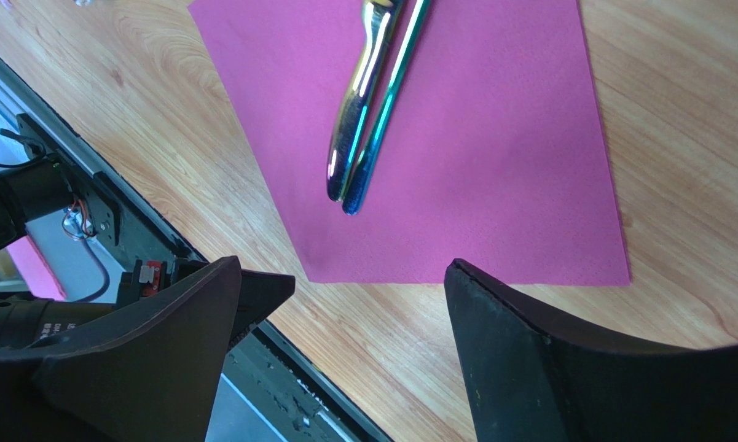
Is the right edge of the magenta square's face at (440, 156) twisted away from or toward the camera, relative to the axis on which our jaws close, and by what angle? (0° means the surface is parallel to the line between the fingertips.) toward by 34 deg
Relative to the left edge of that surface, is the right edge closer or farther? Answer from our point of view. closer
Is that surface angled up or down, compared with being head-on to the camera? down
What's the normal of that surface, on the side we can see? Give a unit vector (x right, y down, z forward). (-0.52, 0.43, -0.73)
